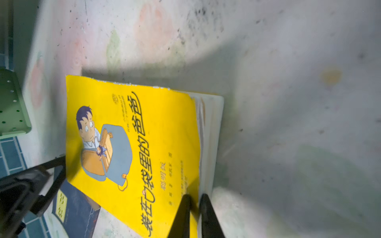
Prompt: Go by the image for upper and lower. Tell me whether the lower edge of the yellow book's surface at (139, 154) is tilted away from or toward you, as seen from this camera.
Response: Away.

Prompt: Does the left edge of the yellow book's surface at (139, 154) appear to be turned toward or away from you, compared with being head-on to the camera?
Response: Away.

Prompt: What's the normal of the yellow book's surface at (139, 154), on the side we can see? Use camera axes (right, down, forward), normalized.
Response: x=-0.53, y=0.11, z=-0.84

